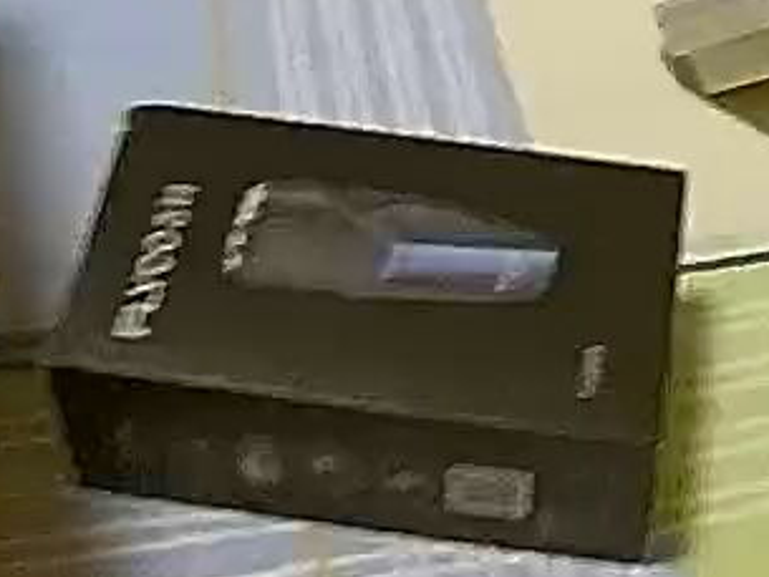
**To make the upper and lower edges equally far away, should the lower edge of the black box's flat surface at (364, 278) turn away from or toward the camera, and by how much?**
Turn it away from the camera by 40 degrees.

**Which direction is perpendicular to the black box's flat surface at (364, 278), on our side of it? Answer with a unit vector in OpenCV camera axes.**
[0.02, -0.65, -0.76]

